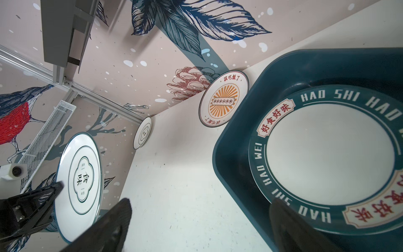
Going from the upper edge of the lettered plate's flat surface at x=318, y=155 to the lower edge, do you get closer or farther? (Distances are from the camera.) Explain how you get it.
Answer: Normal (right, down, forward): x=-0.70, y=-0.41, z=-0.58
Result: closer
